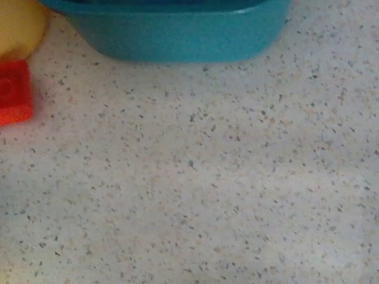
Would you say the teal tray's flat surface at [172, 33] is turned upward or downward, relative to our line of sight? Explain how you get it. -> Normal (right, down, forward): [-0.02, 0.99, -0.15]
Result: Down
